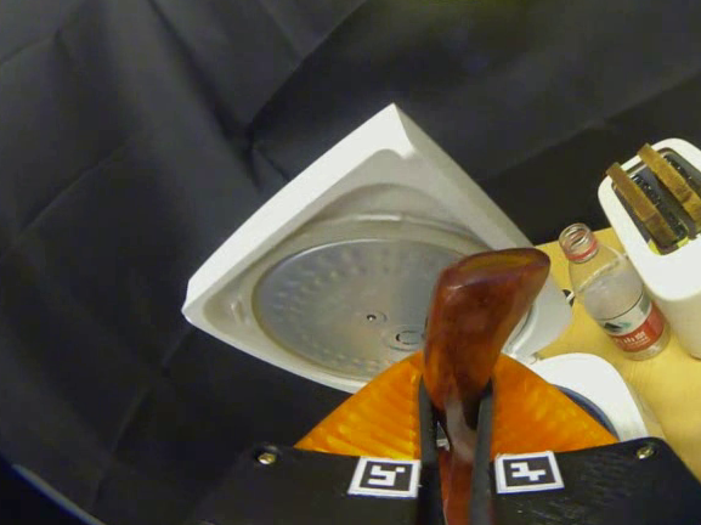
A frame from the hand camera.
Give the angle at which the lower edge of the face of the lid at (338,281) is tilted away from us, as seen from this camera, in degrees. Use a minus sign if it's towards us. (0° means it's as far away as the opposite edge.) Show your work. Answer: Normal (right, down, forward): x=0.00, y=0.72, z=-0.70
Result: 49
